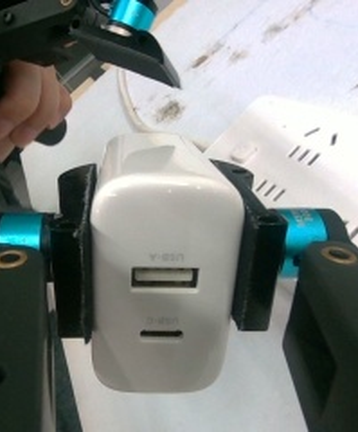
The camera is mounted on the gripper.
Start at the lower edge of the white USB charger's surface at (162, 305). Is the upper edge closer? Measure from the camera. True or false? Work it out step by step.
Normal (right, down, forward): (0.12, 0.34, -0.93)
Result: true
